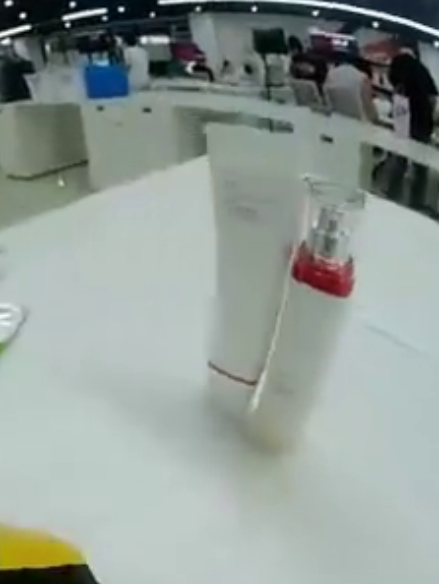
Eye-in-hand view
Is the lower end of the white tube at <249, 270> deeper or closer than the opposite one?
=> deeper
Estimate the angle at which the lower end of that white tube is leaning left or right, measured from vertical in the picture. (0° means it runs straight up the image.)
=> 3° left
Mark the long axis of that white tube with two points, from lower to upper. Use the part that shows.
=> <229, 414> and <244, 125>
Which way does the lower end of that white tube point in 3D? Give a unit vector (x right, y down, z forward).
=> (-0.07, 0.91, 0.40)
